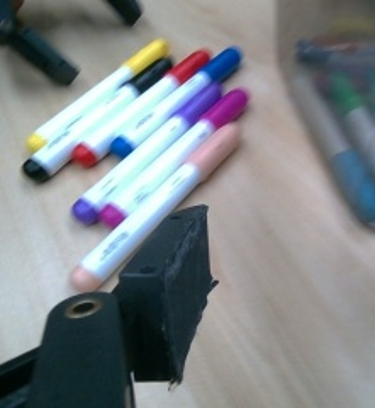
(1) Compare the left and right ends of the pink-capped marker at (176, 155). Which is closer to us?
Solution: the left end
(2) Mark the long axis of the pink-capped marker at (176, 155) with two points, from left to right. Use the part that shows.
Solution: (104, 223) and (245, 91)
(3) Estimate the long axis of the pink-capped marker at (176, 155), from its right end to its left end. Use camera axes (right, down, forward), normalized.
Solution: [-0.62, 0.68, -0.39]
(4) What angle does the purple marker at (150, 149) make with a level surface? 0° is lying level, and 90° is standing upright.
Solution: 0°
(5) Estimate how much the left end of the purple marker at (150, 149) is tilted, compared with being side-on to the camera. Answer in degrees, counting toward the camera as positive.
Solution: 28
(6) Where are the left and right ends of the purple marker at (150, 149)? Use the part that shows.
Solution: (75, 216) and (220, 86)
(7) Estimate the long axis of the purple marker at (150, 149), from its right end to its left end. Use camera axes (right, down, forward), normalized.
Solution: [-0.61, 0.69, -0.40]
